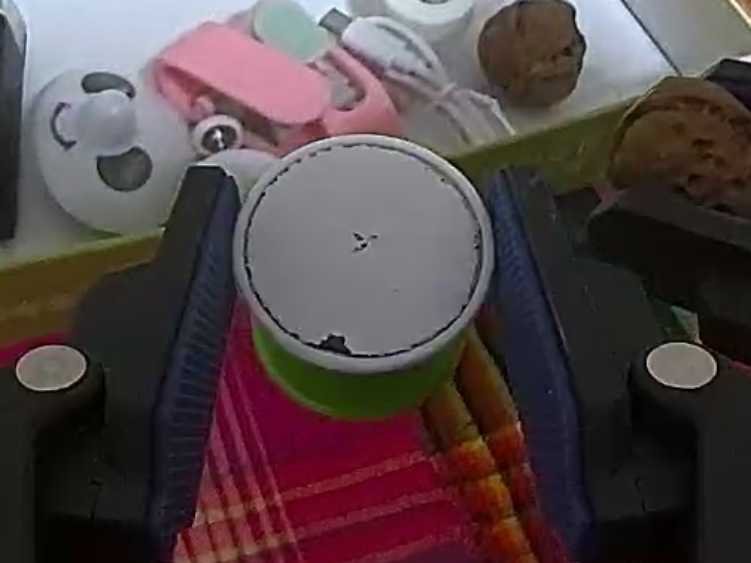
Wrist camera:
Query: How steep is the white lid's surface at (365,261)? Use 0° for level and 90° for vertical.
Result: 12 deg.
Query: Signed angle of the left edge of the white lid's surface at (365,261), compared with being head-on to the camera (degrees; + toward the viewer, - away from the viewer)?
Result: 2
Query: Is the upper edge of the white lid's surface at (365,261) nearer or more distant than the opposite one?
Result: More distant.
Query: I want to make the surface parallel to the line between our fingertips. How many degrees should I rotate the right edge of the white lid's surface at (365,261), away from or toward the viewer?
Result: Turn it toward the viewer by 1 deg.
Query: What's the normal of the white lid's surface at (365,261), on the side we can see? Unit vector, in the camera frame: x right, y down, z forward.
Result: (0.04, -0.31, -0.95)
